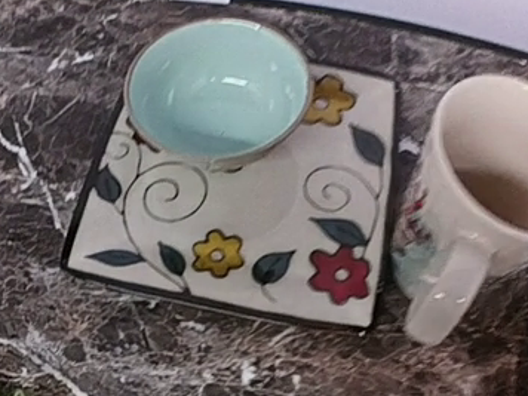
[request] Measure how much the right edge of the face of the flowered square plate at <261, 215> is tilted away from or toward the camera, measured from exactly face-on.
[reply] 0°
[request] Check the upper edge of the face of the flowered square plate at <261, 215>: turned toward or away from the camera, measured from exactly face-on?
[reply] away
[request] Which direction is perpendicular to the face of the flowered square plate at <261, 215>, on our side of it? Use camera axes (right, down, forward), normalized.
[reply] (0.00, -0.48, -0.88)
